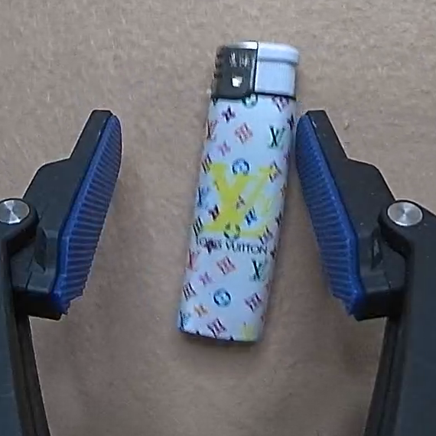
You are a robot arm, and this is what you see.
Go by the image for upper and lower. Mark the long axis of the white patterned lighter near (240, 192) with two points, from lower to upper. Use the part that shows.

(219, 340) and (258, 42)

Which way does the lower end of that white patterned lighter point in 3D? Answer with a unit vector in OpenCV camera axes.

(-0.13, 0.98, 0.16)

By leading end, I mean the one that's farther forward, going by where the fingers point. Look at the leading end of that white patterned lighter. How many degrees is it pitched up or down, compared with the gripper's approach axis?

58 degrees up

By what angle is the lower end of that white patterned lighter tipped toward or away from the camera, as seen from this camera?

7 degrees away from the camera

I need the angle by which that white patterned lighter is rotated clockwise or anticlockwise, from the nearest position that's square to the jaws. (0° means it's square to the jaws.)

8 degrees clockwise

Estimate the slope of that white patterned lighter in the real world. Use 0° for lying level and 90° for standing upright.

4 degrees

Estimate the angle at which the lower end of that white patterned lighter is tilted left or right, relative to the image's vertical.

8 degrees left

